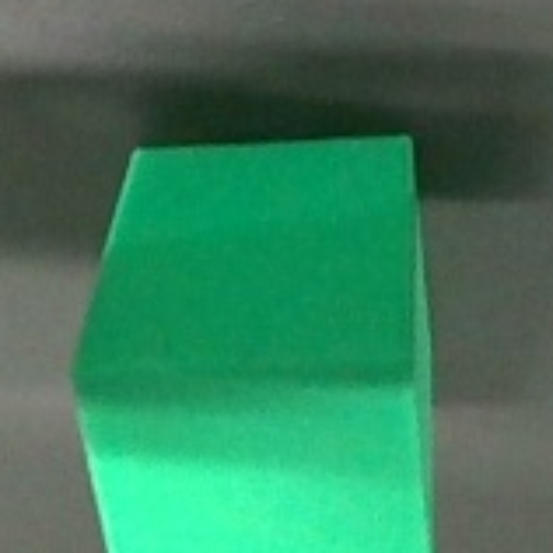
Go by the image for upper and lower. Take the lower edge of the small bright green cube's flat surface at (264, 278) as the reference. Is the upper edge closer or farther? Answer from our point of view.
farther
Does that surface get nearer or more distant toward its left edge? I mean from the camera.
more distant
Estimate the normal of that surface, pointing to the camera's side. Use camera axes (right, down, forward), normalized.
(-0.11, -0.73, -0.67)
